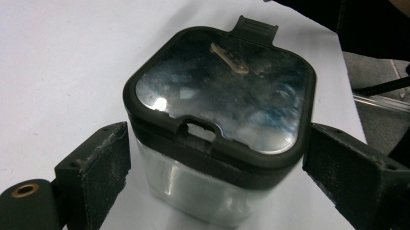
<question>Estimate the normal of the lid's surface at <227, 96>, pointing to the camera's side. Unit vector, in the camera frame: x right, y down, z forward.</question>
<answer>[0.10, -0.64, -0.76]</answer>
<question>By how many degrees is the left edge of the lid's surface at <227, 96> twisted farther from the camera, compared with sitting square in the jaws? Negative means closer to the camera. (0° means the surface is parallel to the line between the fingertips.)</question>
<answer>-5</answer>
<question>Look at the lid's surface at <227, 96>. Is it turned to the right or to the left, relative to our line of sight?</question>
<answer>right</answer>
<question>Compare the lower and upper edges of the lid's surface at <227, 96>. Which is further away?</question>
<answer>upper</answer>
